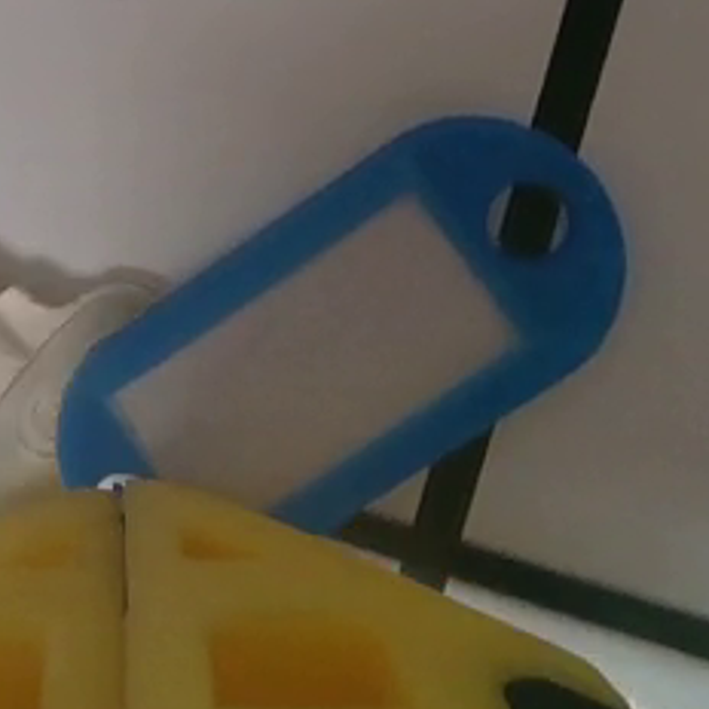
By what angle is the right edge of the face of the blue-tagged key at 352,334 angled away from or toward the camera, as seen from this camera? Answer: Toward by 2 degrees.
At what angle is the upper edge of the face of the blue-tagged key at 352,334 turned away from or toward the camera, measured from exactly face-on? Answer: Toward by 17 degrees.
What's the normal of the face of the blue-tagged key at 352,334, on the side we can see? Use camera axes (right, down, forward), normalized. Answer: (-0.03, 0.31, -0.95)
